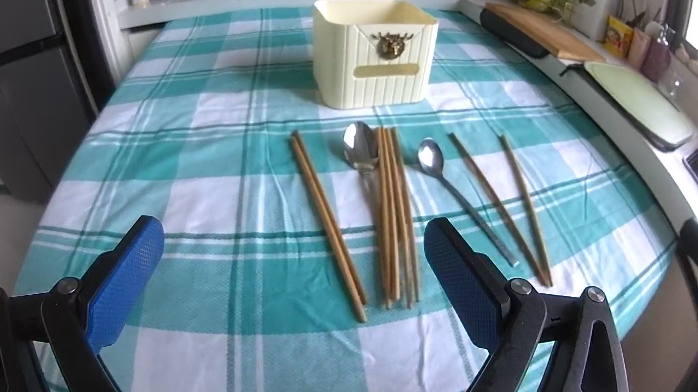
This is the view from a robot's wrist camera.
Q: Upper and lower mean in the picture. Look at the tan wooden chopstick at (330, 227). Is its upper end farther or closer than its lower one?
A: farther
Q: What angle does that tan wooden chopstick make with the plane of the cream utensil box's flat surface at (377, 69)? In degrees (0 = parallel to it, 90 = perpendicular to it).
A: 83°
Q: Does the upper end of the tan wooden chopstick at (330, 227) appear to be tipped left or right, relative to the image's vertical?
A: left
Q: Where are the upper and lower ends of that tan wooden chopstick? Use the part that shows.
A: (293, 132) and (367, 320)
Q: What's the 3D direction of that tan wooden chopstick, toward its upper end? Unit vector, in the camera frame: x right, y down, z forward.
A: x=-0.36, y=-0.74, z=0.57
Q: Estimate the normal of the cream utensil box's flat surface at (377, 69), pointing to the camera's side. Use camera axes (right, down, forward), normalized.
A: x=0.25, y=0.77, z=-0.59
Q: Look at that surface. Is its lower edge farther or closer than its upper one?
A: farther
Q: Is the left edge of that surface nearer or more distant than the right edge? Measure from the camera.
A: nearer
